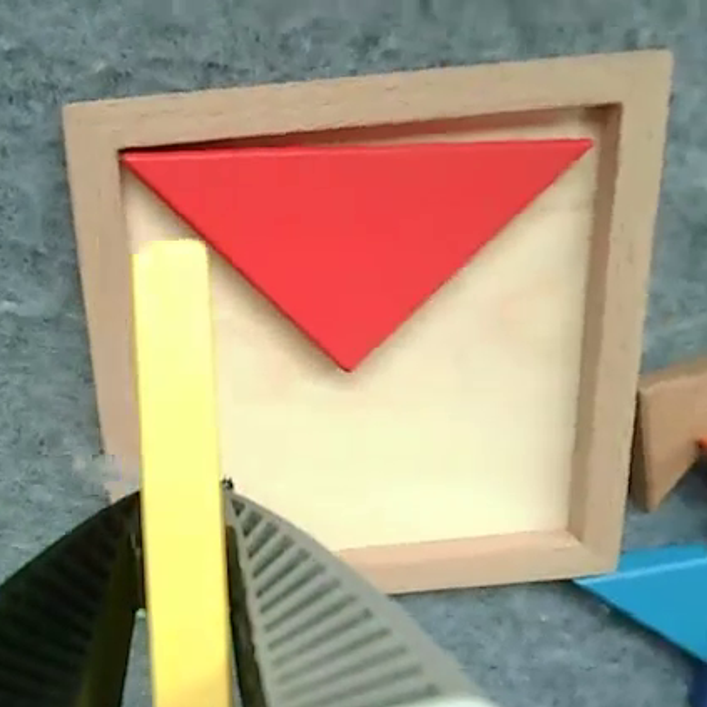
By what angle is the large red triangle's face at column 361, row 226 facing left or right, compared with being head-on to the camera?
right by 11 deg
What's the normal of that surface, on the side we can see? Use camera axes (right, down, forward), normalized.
x=0.18, y=0.23, z=-0.96
